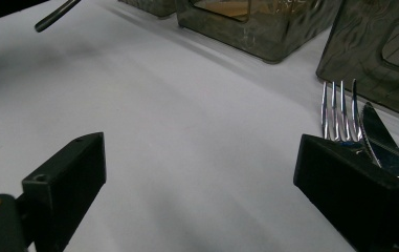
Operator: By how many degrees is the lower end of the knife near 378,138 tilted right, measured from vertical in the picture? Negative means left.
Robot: 23
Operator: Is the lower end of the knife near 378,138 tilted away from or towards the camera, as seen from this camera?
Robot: towards the camera
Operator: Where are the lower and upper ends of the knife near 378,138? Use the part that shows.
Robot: 395,176 and 364,103
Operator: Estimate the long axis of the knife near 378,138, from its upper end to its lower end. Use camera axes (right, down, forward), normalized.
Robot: (-0.18, 0.74, -0.65)
